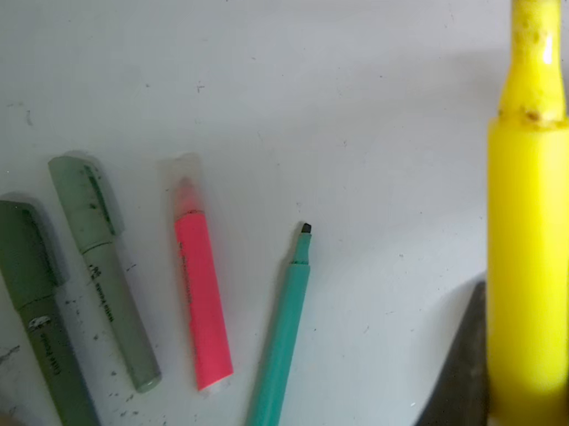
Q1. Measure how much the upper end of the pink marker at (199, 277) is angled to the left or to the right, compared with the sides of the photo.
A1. 9° left

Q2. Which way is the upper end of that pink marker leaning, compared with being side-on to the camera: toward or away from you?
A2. away

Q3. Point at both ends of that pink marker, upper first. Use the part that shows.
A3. (184, 178) and (216, 384)

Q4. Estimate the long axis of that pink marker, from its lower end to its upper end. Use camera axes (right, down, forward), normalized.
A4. x=-0.26, y=-0.93, z=0.27

